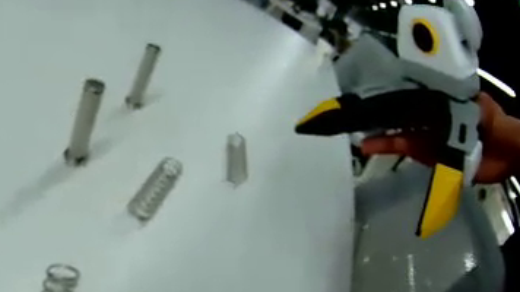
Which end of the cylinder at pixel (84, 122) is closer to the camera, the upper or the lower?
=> The upper end.
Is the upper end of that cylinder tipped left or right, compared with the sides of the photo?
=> Right.
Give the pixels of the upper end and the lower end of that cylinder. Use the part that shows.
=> (95, 79) and (74, 165)
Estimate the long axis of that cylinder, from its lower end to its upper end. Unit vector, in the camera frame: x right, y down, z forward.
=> (0.54, -0.71, -0.44)
